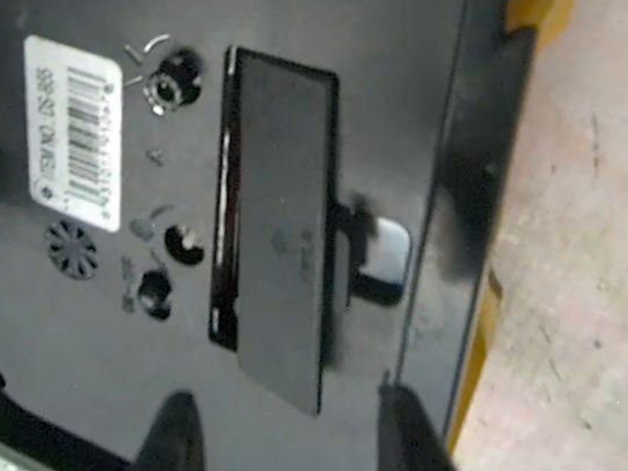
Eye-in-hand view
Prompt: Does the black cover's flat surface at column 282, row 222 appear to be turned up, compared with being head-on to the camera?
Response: no

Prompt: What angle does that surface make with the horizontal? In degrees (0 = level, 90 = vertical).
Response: 2°

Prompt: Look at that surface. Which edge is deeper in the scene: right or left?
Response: the left edge

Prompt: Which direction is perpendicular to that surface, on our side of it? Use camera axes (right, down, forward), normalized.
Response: [-0.35, 0.53, -0.77]

